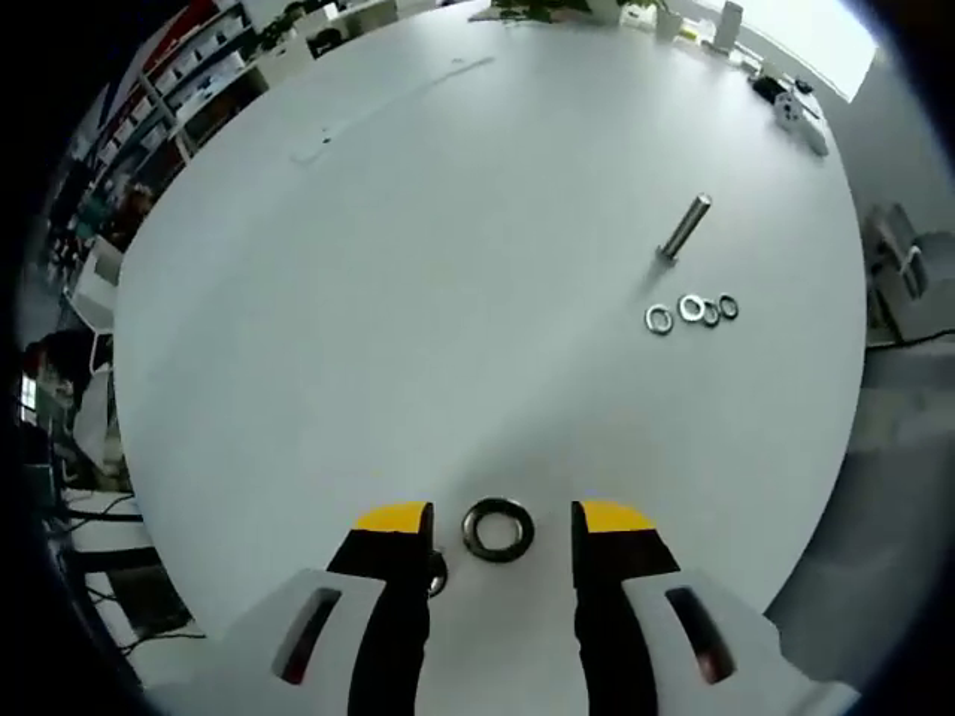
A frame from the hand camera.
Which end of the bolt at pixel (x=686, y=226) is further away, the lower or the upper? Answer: the lower end
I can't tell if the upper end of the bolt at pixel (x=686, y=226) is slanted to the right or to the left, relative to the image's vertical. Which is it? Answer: to the right
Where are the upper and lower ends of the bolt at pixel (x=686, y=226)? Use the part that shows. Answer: (x=707, y=195) and (x=664, y=258)
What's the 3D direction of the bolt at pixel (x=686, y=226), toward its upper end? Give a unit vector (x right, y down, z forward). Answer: (-0.15, -0.23, -0.96)
